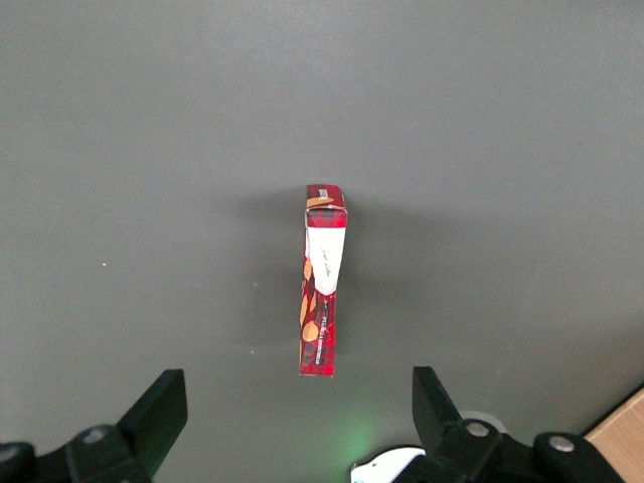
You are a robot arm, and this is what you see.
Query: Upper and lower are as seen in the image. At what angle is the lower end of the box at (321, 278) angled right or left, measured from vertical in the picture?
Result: Left by 5 degrees.
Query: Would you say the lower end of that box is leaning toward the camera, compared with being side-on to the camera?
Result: No.
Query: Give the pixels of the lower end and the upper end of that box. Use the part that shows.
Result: (312, 375) and (329, 184)
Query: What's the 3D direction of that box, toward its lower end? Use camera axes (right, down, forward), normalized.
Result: x=-0.08, y=0.92, z=0.38
